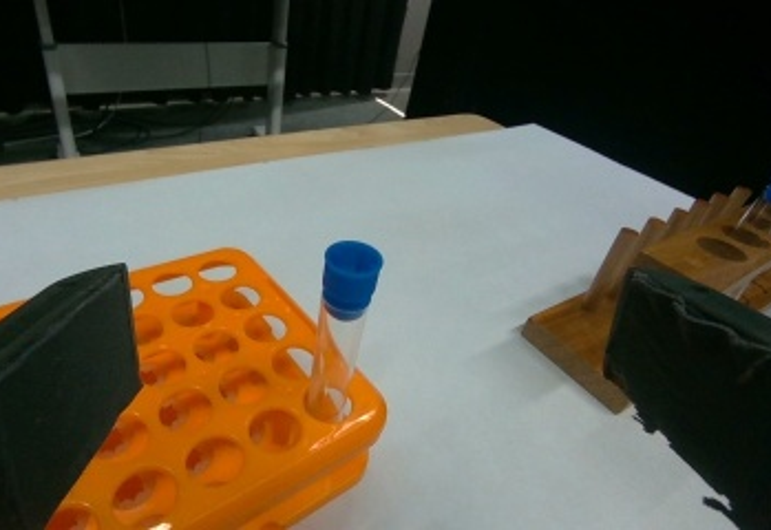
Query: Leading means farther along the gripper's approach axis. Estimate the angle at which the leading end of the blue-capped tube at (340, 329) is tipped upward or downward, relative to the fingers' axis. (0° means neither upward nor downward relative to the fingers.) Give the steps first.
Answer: Ends: lower (322, 420); upper (358, 241)
Axis, upper to lower (right, down, forward): x=-0.19, y=0.77, z=0.61
Fingers: x=-0.12, y=-0.30, z=0.95
Result: 68° down
